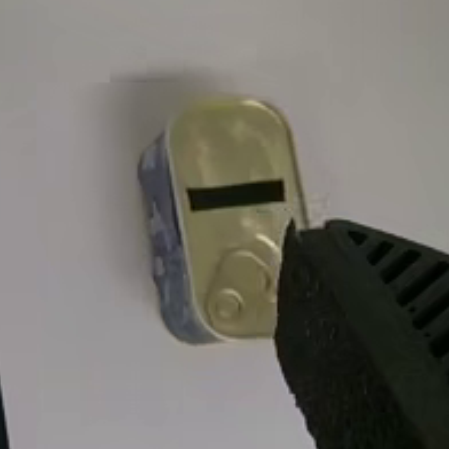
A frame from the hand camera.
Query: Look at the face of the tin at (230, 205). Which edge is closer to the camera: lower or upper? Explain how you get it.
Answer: Normal (right, down, forward): (0.36, -0.20, -0.91)
Result: The lower edge.
